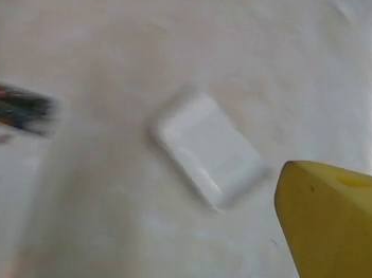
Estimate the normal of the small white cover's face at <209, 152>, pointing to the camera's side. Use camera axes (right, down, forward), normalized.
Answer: (0.04, -0.09, -1.00)
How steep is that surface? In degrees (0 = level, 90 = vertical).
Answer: 0°
